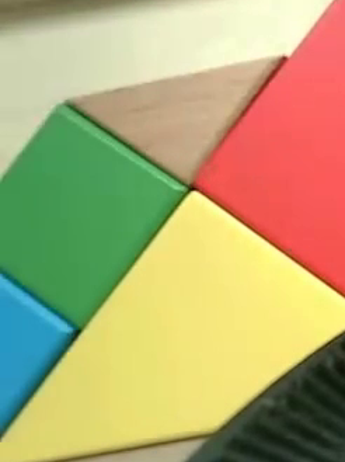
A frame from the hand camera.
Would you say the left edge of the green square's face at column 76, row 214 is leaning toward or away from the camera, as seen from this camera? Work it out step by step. Normal (right, down, forward): x=-0.43, y=-0.10, z=-0.90
Result: away
